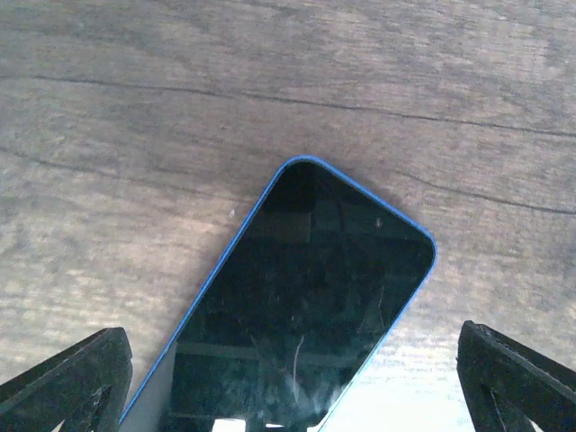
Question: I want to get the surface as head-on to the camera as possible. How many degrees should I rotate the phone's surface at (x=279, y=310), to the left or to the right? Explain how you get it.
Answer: Normal (right, down, forward): x=0.05, y=0.09, z=-0.99
Result: turn it left by 2 deg

